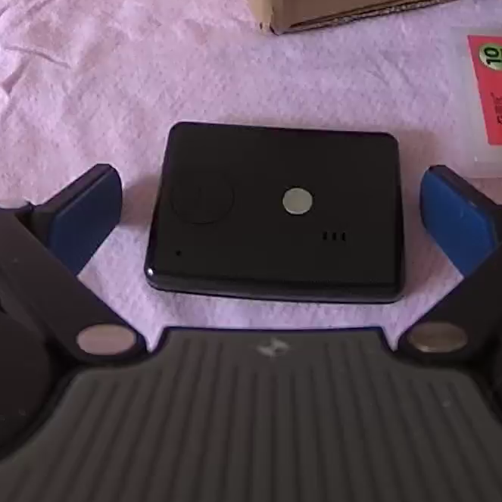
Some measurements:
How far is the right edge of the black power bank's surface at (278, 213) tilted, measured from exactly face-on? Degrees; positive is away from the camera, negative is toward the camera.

0

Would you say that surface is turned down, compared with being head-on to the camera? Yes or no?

no

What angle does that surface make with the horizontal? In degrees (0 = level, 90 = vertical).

2 deg

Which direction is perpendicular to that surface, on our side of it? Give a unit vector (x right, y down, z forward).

x=-0.04, y=-0.36, z=-0.93

